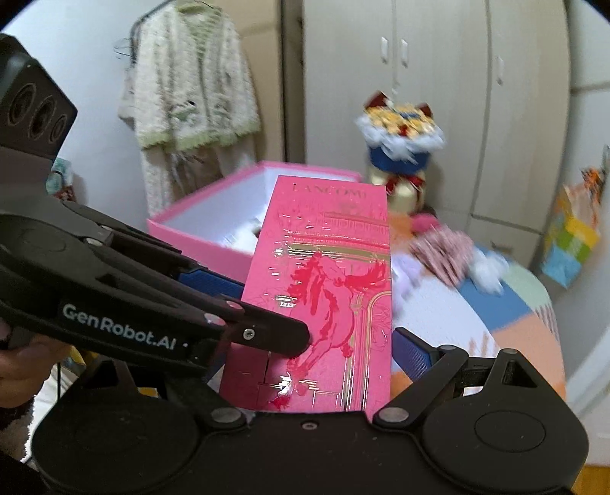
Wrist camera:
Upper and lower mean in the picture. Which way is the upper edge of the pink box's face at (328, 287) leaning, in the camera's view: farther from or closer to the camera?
farther from the camera
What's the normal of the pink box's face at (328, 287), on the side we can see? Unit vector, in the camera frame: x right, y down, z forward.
[-0.04, -0.65, -0.76]
